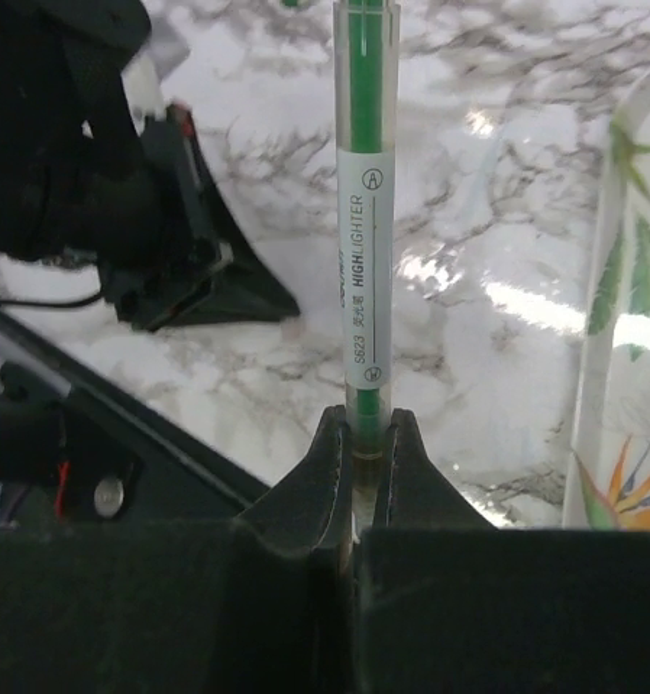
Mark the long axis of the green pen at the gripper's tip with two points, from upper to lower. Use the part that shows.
(x=365, y=0) and (x=368, y=460)
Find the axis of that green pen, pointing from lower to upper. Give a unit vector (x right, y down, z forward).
x=-0.05, y=-0.84, z=-0.55
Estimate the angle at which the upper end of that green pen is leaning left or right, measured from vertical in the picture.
0°
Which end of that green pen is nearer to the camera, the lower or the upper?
the upper end
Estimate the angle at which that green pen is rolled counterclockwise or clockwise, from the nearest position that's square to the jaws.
2° clockwise
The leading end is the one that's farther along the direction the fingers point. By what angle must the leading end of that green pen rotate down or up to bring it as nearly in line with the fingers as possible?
turn it 74° down
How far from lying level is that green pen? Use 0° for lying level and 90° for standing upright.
38°
